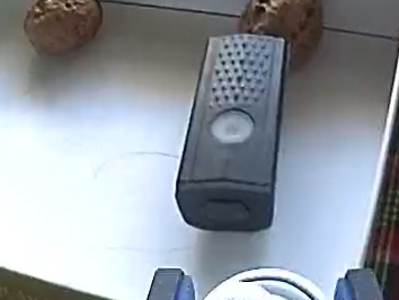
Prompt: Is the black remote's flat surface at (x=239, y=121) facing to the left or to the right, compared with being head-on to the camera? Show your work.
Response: Normal (right, down, forward): (-0.17, -0.64, -0.75)
Result: Left.

